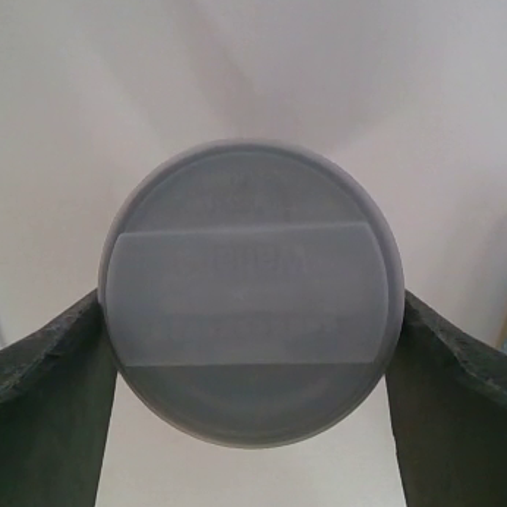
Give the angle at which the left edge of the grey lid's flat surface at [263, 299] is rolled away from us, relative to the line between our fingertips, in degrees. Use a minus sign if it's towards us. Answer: 3
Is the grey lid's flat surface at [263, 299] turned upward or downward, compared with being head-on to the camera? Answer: down
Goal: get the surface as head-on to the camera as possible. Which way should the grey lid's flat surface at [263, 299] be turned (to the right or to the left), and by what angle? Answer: turn it 2 deg right
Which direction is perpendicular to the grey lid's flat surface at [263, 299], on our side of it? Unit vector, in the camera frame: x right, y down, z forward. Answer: (-0.06, 0.11, -0.99)
